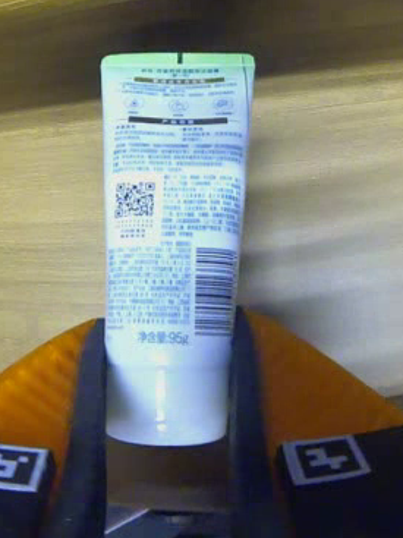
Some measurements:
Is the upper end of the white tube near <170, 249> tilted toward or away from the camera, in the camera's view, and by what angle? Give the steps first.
Ends: upper <179, 52>; lower <160, 444>
Axis, lower to upper (right, down, forward): (0.04, -0.99, -0.14)
Result: 7° toward the camera
